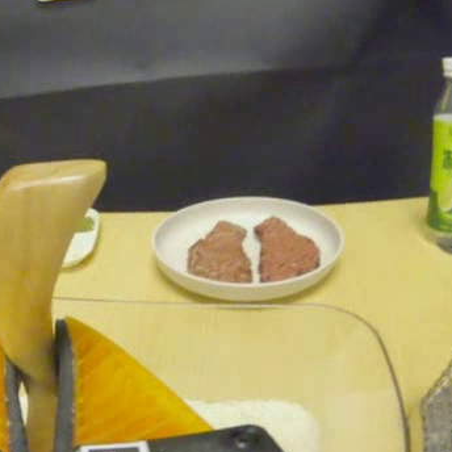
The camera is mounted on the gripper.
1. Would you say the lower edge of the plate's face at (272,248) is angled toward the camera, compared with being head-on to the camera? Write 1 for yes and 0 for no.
1
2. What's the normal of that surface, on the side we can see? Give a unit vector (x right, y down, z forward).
x=-0.04, y=-0.88, z=-0.47
